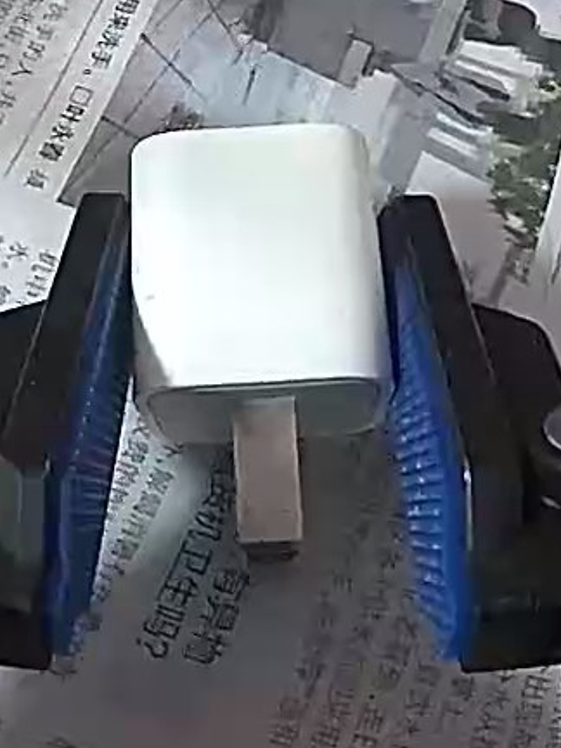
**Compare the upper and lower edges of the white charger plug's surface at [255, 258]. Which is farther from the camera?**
the upper edge

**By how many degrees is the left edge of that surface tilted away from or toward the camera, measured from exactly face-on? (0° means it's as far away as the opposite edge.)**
away from the camera by 5 deg

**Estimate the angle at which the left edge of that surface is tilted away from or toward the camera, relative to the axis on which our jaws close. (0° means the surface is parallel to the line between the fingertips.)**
away from the camera by 5 deg

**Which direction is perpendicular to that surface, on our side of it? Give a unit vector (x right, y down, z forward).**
(-0.07, -0.25, -0.97)

